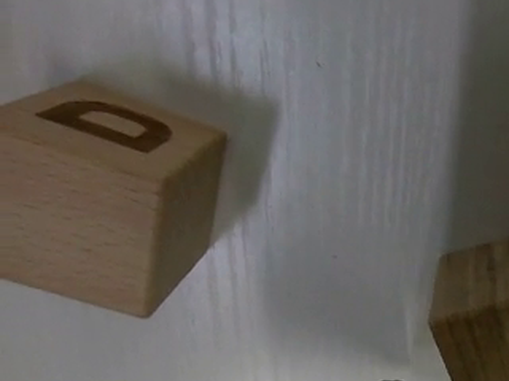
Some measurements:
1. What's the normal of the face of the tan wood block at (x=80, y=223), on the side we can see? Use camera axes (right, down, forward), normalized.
[-0.30, 0.35, -0.89]
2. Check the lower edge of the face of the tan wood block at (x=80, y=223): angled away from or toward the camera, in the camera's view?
Away from the camera
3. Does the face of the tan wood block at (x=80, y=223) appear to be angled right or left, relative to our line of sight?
Left
